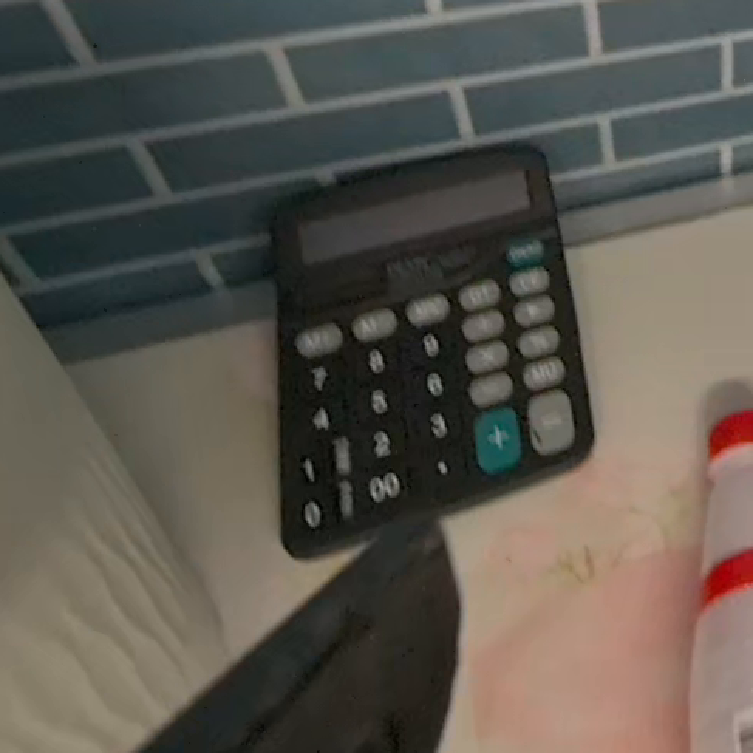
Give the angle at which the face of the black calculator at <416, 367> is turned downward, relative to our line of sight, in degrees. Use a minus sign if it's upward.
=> -20
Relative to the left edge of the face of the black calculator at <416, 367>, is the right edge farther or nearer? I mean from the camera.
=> Nearer
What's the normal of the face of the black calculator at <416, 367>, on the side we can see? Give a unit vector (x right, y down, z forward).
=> (-0.22, -0.34, -0.91)
